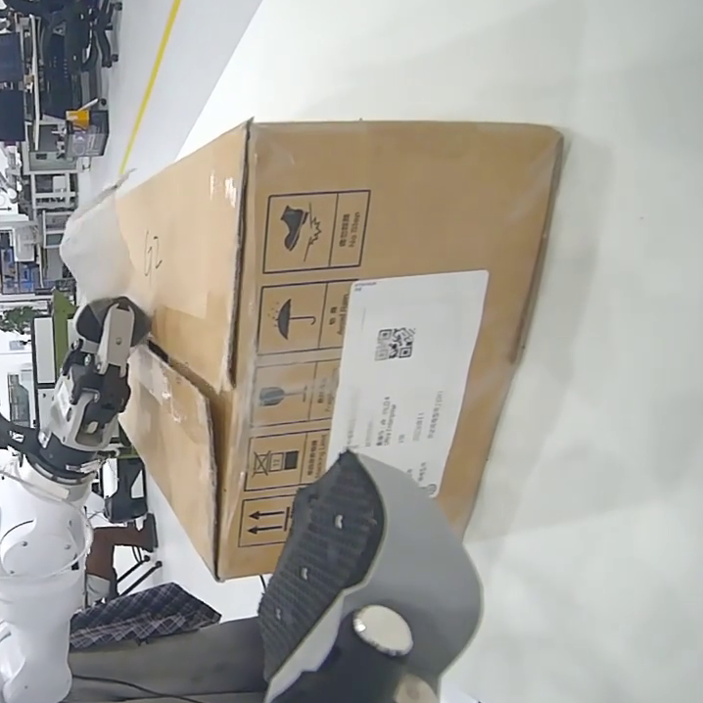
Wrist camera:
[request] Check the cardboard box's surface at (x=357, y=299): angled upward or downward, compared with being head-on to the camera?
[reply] downward
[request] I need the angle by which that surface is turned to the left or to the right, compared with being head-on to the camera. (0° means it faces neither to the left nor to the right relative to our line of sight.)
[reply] 34° to the right
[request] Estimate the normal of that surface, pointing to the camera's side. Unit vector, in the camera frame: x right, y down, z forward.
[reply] x=0.53, y=0.31, z=-0.79
